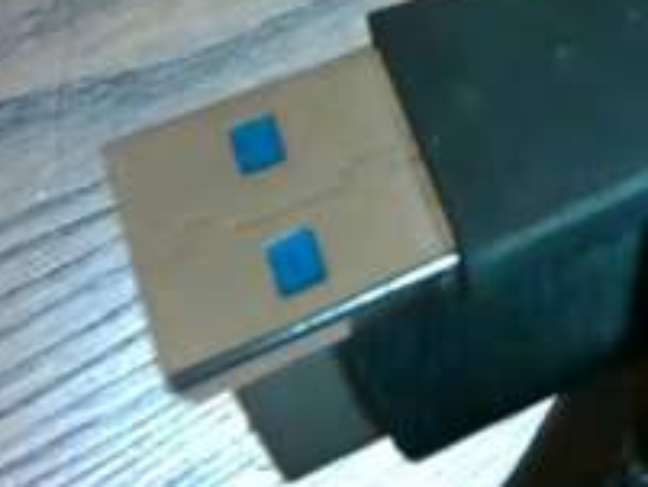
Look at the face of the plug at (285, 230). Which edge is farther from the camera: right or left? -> the left edge
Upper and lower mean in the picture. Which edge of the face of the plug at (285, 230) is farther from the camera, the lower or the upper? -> the upper edge
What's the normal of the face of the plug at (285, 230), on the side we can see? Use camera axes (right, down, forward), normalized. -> (-0.23, -0.30, -0.93)
